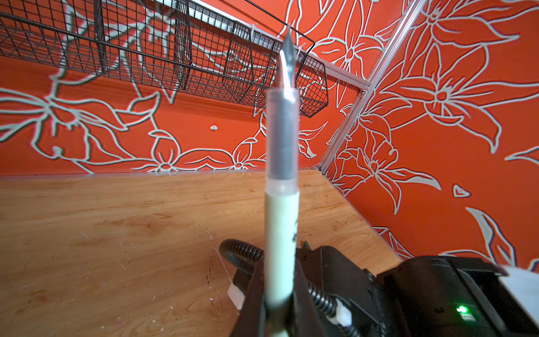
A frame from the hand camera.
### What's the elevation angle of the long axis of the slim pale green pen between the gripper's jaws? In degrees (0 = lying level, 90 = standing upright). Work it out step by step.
Ends: lower (277, 336); upper (284, 27)
Axis, upper to lower (right, down, forward): (-0.01, 0.97, 0.24)
Up: (0.34, -0.78, -0.52)
Result: 62°

